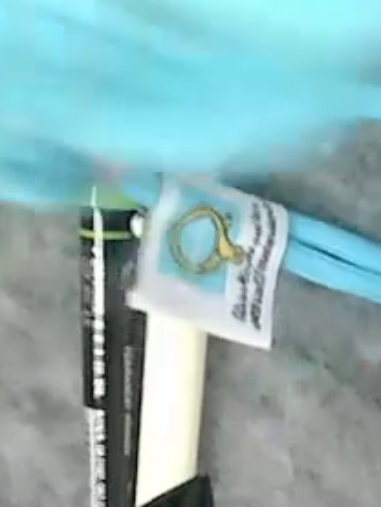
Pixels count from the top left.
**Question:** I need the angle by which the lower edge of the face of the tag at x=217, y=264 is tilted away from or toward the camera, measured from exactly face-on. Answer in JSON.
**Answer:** {"direction": "toward", "degrees": 3}

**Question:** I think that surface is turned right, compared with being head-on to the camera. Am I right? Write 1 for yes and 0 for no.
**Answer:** 1

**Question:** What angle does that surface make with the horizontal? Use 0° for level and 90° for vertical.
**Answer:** 22 degrees.

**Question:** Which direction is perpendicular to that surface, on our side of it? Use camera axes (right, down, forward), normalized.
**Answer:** x=0.21, y=-0.06, z=-0.98

